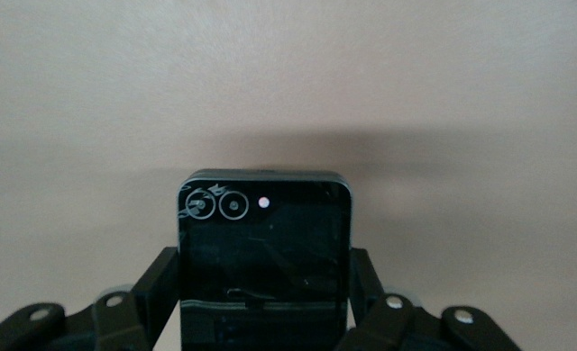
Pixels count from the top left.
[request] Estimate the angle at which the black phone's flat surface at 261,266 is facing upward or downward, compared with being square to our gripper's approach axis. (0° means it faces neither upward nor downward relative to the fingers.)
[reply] Up by 1 degree.
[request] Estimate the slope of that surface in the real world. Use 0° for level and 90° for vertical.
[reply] 3 degrees.
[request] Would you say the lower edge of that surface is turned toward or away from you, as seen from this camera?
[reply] Away.
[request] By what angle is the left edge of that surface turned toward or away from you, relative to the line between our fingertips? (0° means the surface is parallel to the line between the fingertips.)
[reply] Toward by 2 degrees.
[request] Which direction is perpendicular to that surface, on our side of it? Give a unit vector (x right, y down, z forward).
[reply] x=0.03, y=0.20, z=-0.98
